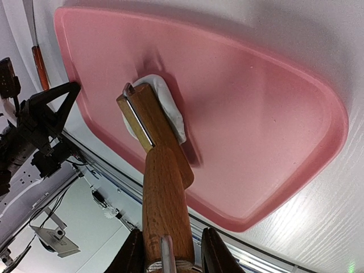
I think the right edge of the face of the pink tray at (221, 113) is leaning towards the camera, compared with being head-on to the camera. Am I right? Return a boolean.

true

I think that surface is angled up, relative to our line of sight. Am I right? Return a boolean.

false

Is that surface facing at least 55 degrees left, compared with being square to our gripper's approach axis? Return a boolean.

false

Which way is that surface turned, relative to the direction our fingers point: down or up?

down

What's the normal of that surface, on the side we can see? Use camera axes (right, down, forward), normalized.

[-0.58, 0.59, -0.56]

